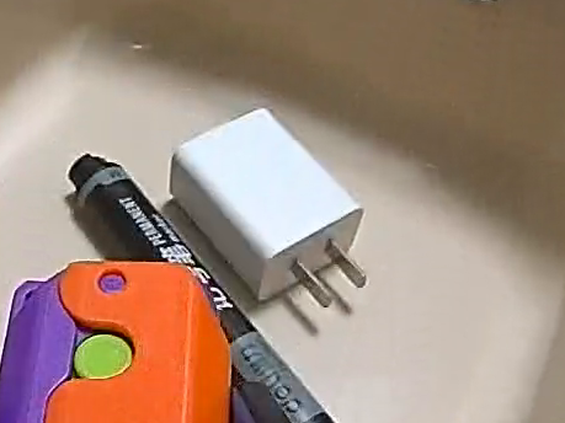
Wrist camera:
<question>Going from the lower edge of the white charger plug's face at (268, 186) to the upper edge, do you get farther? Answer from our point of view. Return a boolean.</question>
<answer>true</answer>
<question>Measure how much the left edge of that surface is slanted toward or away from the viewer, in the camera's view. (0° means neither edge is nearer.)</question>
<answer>8 degrees toward</answer>
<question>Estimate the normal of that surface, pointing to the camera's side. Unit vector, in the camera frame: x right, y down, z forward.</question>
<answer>(0.12, -0.60, -0.79)</answer>
